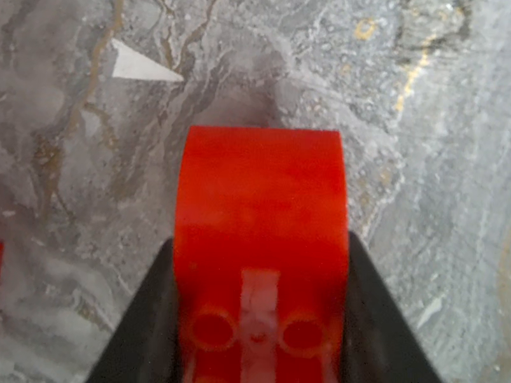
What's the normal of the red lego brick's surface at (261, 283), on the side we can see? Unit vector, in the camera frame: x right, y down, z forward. (-0.07, 0.33, -0.94)
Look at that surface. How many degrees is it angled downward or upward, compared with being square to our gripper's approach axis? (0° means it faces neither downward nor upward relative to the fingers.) 29 degrees up.
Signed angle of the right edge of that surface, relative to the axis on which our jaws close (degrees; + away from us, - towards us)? -4
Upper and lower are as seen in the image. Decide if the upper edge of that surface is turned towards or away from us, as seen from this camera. Towards.
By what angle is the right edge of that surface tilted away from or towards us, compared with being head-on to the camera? 4 degrees towards.
